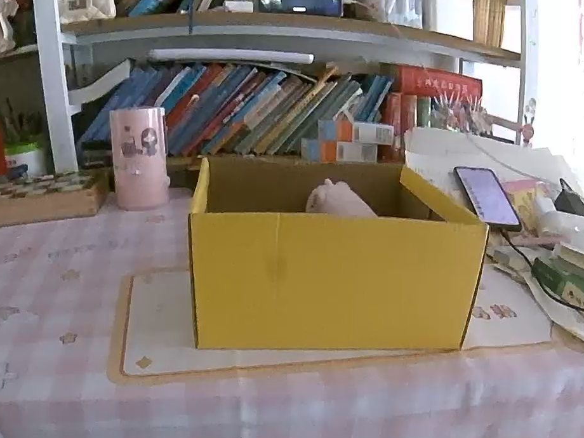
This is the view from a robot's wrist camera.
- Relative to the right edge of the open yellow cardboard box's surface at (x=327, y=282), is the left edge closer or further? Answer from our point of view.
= closer
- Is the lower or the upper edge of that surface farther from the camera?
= lower
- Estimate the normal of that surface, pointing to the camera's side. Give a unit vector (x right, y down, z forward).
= (0.12, 0.33, -0.94)
